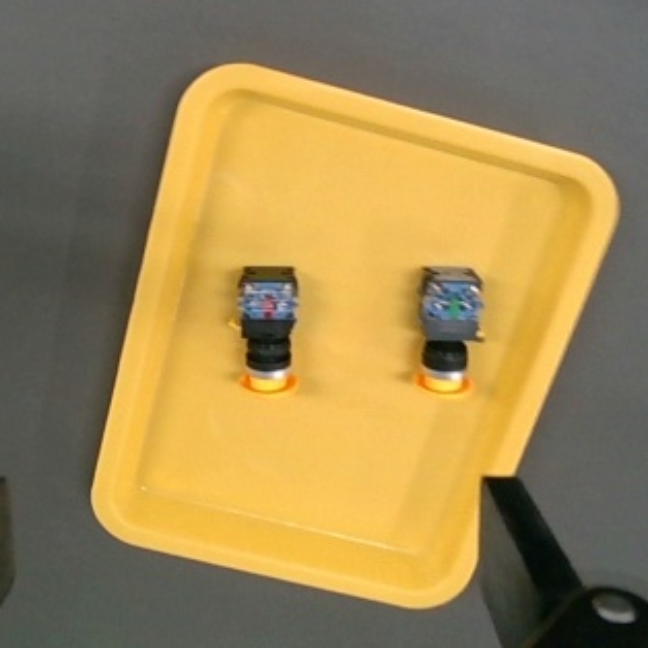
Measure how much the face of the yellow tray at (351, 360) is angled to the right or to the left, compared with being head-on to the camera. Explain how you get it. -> Normal (right, down, forward): (0.04, 0.40, -0.92)
Result: 4° right
